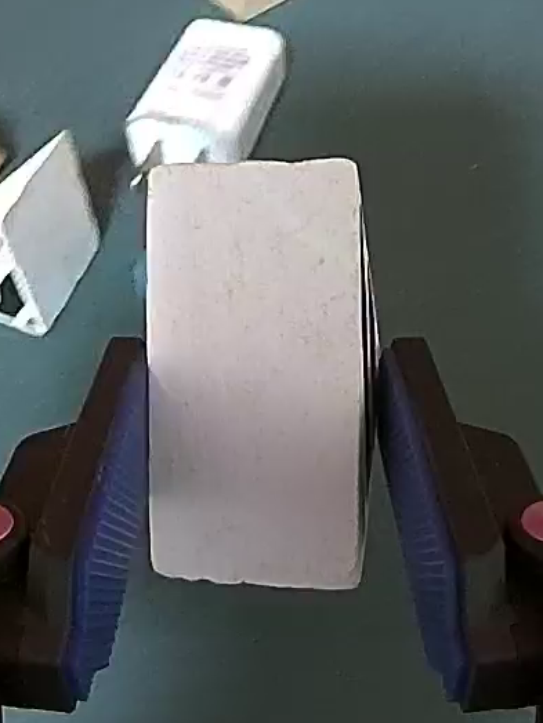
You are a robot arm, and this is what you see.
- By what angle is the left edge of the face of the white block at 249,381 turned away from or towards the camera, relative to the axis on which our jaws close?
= 10° away
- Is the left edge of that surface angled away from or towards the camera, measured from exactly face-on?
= away
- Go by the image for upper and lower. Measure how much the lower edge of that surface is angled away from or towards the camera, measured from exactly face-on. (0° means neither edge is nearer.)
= 7° away
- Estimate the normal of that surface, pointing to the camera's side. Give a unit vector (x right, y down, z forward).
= [-0.17, 0.10, -0.98]
